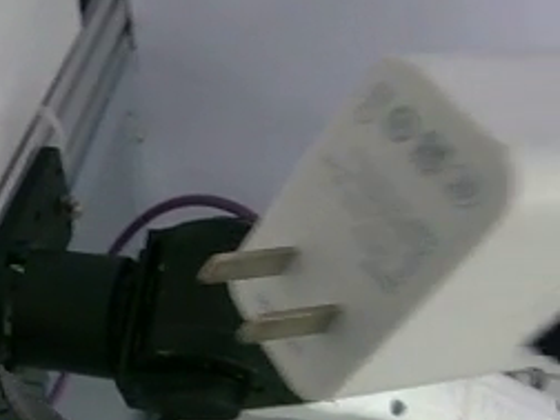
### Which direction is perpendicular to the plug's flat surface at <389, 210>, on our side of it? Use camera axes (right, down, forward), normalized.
(-0.74, 0.04, -0.67)

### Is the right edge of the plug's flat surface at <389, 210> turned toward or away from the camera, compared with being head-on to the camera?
Toward the camera

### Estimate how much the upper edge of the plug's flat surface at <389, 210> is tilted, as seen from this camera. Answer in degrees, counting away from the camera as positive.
-3

